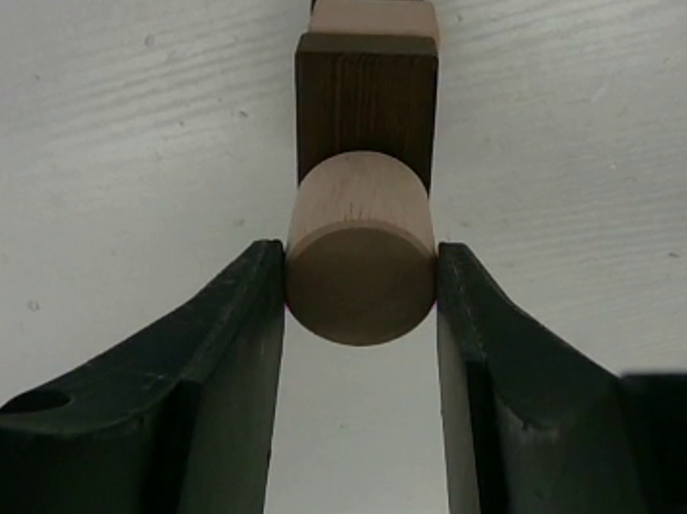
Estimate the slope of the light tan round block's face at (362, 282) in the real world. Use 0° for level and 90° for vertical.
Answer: 2 degrees
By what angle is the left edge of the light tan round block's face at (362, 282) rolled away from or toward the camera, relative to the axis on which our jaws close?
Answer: toward by 1 degree
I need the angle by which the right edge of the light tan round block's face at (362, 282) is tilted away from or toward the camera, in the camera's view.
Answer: toward by 1 degree
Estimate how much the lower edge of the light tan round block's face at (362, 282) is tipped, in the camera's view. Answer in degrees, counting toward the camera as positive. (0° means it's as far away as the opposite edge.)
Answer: -32
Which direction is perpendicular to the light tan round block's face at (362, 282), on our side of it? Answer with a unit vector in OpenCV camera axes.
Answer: (-0.04, 0.51, -0.86)
